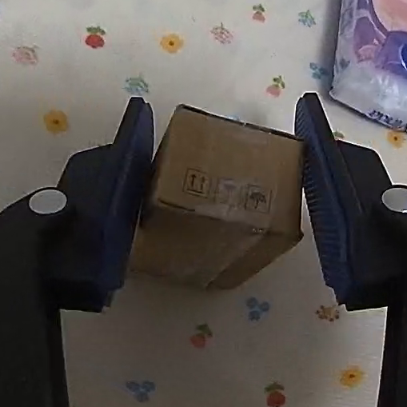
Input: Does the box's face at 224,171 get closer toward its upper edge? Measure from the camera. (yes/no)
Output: no
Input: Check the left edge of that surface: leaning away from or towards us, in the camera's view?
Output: towards us
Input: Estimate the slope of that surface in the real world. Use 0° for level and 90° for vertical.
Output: 6 degrees
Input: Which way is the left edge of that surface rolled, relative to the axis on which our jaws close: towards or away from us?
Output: towards us
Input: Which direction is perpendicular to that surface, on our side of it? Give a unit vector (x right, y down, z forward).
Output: (0.20, -0.30, -0.93)
